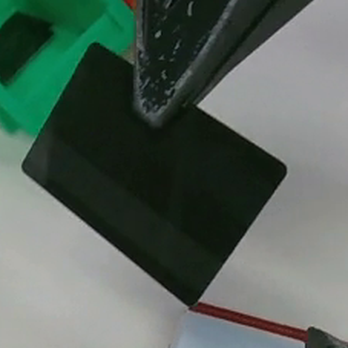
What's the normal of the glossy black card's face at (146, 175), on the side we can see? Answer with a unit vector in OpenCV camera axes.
(-0.35, -0.16, -0.92)
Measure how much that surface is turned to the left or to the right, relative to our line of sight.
Left by 23°
